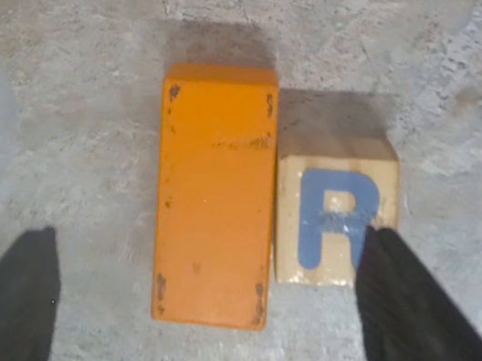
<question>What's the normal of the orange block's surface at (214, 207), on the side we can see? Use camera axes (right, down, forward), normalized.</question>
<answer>x=-0.03, y=0.41, z=-0.91</answer>
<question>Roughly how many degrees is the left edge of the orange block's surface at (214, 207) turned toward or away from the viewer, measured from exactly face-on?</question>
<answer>4 degrees away.</answer>
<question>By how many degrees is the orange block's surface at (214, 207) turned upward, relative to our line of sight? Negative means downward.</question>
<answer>-26</answer>
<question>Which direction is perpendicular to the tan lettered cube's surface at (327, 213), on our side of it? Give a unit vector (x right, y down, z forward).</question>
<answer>x=-0.04, y=0.41, z=-0.91</answer>
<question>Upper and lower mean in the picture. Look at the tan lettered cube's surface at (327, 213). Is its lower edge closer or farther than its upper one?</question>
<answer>Farther.</answer>
